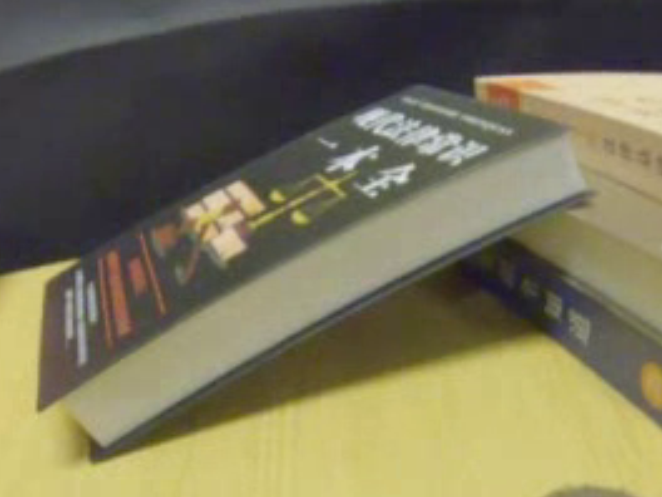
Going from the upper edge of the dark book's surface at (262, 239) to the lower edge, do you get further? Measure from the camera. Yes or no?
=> no
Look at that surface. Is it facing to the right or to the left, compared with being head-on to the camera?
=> to the left
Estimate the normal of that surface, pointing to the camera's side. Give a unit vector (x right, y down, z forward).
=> [-0.45, -0.78, -0.44]
